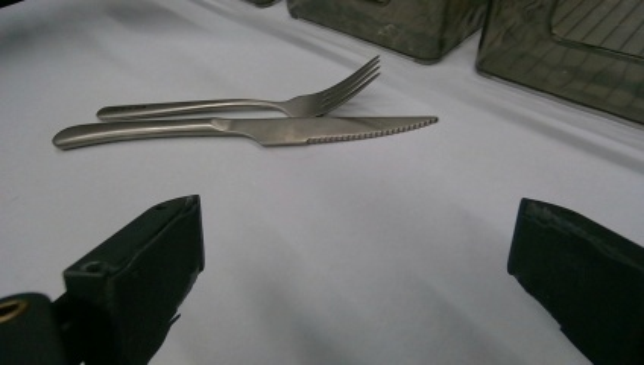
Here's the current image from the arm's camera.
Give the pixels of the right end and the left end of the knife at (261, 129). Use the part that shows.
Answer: (436, 128) and (51, 130)
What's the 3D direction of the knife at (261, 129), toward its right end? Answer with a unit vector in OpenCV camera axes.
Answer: x=0.99, y=0.02, z=-0.16
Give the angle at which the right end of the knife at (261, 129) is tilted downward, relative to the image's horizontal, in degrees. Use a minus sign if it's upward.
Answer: 0
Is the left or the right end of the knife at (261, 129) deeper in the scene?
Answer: left
